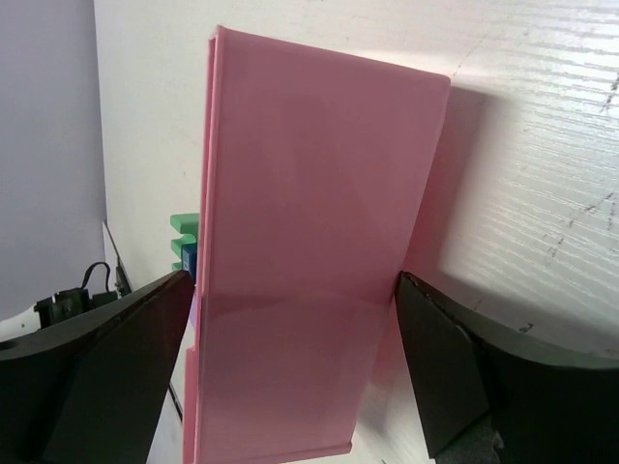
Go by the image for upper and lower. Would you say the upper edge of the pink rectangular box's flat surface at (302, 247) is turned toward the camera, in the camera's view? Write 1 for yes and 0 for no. 1
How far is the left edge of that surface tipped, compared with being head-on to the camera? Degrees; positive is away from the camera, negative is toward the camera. -18
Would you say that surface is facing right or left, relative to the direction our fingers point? Right
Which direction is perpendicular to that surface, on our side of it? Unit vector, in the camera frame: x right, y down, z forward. x=0.30, y=0.37, z=-0.88
